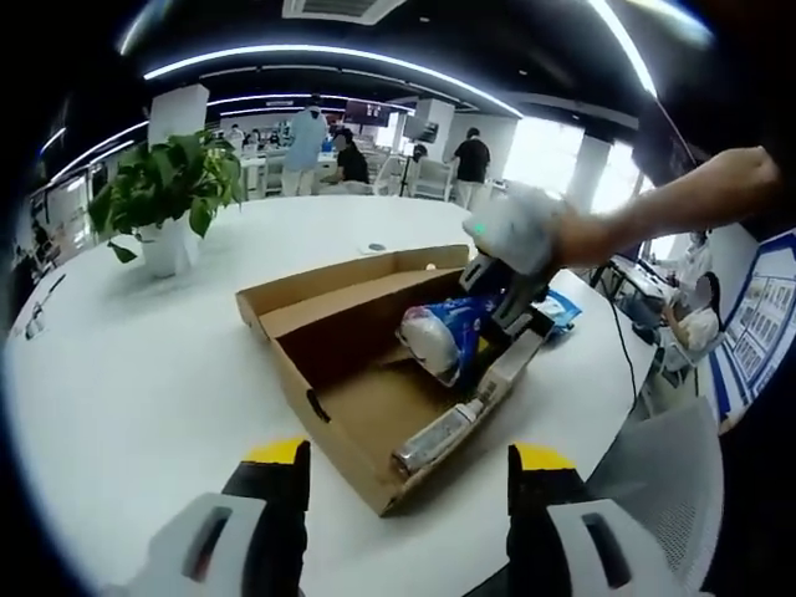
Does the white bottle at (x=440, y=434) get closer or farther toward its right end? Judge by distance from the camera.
Farther
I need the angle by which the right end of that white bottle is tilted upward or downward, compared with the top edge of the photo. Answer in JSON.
{"direction": "up", "degrees": 39}
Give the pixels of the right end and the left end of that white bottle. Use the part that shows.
(x=480, y=400) and (x=399, y=466)
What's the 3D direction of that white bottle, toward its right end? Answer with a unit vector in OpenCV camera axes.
[0.74, -0.23, 0.63]
